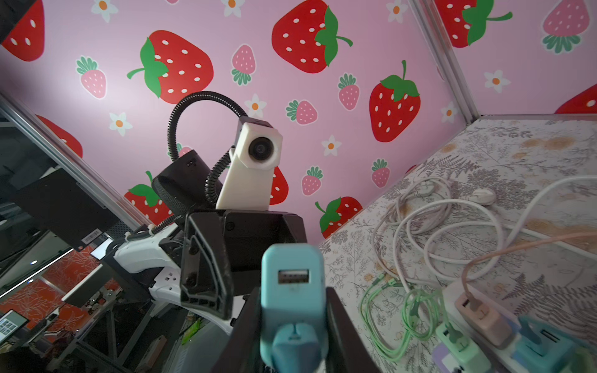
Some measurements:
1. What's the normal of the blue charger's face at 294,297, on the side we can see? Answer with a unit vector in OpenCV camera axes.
[0.00, -0.26, -0.96]
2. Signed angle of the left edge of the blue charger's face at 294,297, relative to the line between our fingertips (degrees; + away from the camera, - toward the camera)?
2
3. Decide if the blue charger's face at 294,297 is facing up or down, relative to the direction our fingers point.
Up
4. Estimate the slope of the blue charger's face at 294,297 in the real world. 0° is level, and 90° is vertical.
61 degrees
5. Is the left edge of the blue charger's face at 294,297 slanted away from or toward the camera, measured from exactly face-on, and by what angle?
Away by 1 degree
